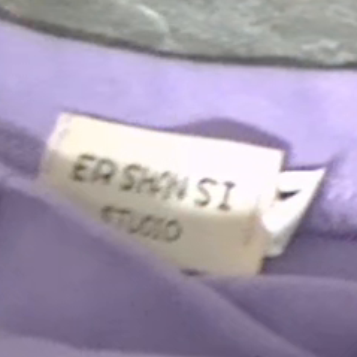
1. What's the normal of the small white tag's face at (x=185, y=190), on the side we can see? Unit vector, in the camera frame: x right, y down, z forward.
(-0.61, -0.10, -0.79)
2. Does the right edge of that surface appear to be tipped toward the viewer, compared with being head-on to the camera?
Yes.
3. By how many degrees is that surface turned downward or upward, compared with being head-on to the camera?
7° up.
